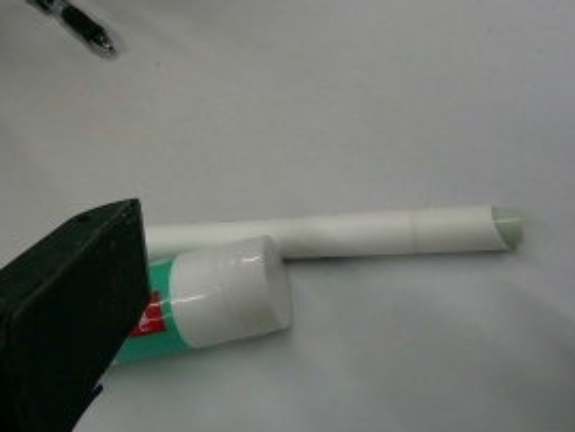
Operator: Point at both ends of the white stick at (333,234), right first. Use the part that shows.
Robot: (522,230) and (146,237)
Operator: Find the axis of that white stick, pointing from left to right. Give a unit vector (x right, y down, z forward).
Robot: (0.96, -0.02, -0.27)
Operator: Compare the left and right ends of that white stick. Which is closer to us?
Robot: The right end.
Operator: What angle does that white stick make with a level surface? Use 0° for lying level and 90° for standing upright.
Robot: 2 deg.
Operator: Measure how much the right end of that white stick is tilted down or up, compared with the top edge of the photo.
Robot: Up by 1 deg.
